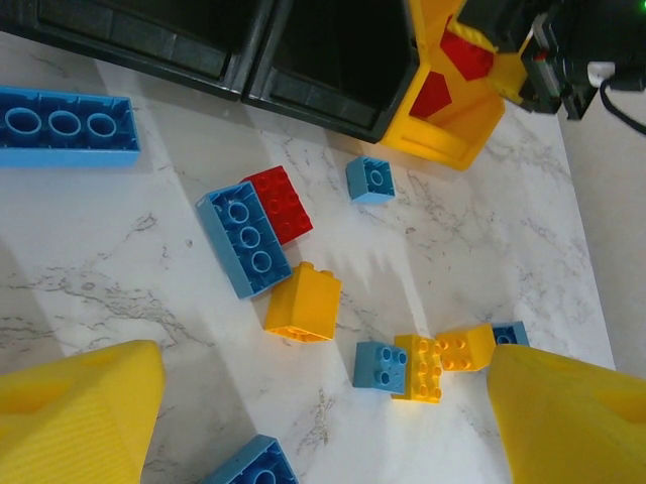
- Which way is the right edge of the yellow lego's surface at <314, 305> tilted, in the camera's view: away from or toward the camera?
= away
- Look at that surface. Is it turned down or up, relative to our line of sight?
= up
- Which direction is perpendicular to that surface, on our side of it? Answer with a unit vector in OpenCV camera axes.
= [0.58, -0.24, -0.78]
